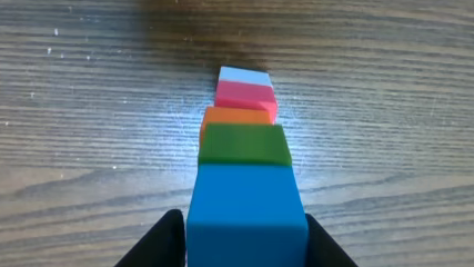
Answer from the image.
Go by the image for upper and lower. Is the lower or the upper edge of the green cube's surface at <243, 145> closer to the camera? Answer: The lower edge
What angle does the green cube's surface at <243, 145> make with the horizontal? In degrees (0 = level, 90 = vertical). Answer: 86 deg
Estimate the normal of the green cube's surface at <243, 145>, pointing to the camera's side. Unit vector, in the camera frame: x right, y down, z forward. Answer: (0.05, -0.90, -0.43)
